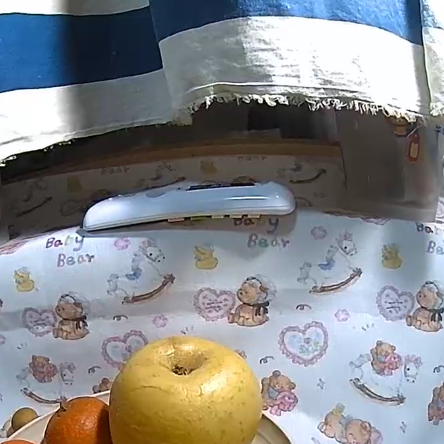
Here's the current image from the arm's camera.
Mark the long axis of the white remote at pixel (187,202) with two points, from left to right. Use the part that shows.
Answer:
(82,217) and (294,198)
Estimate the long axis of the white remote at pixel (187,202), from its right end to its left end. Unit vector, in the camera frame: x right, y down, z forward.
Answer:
x=-0.99, y=0.06, z=0.13
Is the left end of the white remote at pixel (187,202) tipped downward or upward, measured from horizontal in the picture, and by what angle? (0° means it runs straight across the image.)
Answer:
5 deg down
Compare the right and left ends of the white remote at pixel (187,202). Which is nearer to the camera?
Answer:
right
